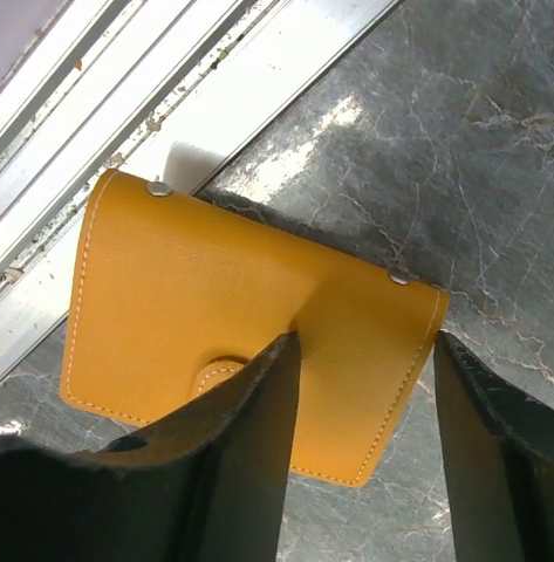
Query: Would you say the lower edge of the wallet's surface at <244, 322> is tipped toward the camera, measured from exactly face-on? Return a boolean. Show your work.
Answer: Normal (right, down, forward): x=-0.19, y=0.37, z=-0.91
Result: false
